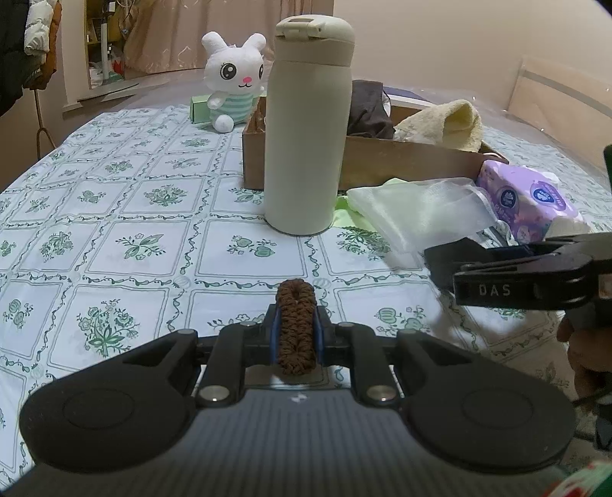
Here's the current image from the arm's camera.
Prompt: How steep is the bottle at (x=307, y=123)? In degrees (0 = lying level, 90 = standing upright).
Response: 88°.

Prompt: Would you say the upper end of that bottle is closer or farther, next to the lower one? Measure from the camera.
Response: Closer.

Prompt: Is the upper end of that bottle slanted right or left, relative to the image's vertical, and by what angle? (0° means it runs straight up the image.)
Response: Right by 6°.

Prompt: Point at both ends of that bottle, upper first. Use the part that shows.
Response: (x=318, y=14) and (x=295, y=234)

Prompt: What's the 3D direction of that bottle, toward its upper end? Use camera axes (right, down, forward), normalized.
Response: (0.10, -0.78, -0.62)

